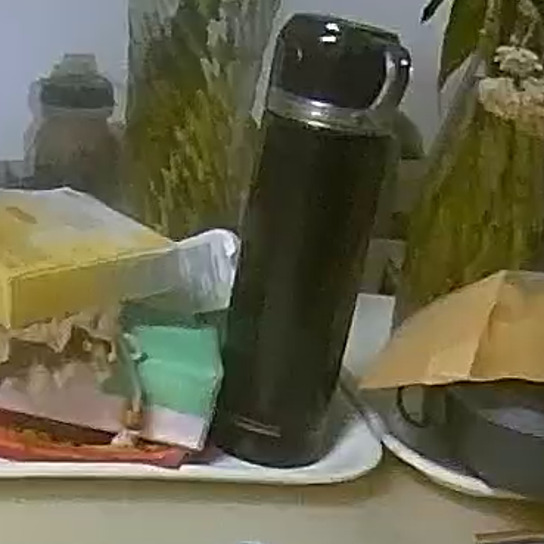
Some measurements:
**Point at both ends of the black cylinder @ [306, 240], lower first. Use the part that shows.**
[259, 462] and [349, 20]

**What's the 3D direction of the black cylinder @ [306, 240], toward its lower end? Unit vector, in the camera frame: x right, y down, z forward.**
(-0.19, 0.93, 0.32)

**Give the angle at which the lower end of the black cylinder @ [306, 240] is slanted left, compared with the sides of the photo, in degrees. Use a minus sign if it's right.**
11

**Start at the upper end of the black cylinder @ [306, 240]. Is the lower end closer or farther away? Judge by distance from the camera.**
Farther away.

